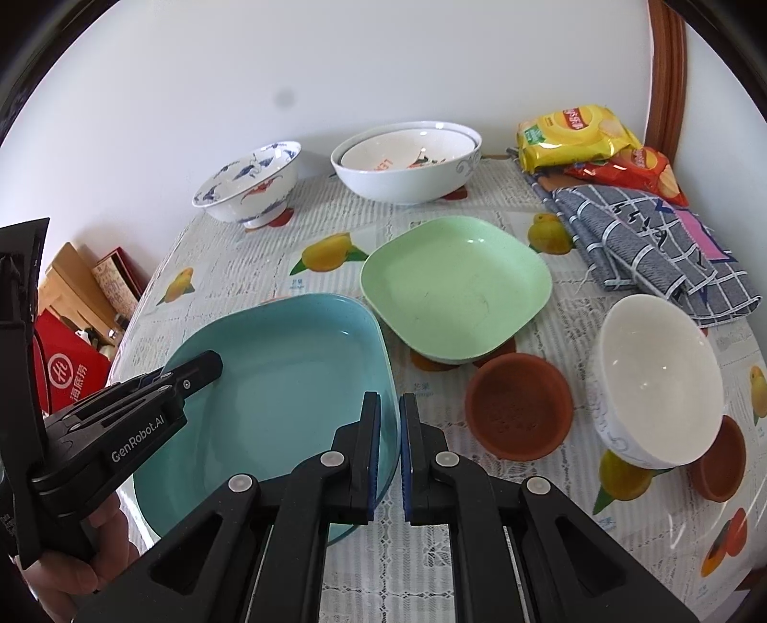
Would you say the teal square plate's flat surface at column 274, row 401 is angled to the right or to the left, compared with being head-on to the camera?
Left.
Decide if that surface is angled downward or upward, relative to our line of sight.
Up.
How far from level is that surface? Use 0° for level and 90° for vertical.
6°.
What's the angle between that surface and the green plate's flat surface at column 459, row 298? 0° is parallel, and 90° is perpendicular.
6°.
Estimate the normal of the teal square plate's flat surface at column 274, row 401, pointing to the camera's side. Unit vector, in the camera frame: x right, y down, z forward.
[-0.11, -0.55, -0.83]
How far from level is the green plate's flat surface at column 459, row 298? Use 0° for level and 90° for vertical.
1°.
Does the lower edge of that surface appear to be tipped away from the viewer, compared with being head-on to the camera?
No.
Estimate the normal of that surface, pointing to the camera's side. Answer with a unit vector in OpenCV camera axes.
[-0.20, -0.60, -0.78]
